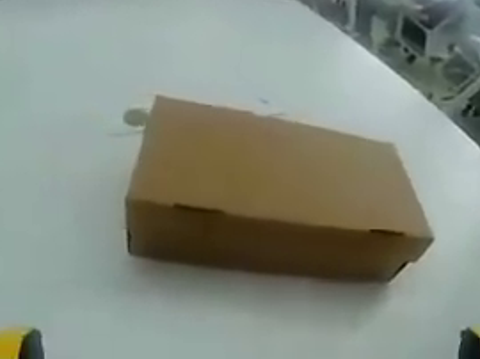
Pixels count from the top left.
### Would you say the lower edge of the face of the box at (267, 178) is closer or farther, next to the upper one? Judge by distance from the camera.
Closer.

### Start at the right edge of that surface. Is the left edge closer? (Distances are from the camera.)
Yep.

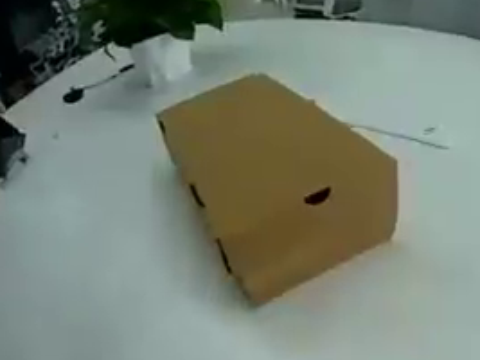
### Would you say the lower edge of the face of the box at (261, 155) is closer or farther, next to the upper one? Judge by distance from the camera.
Closer.

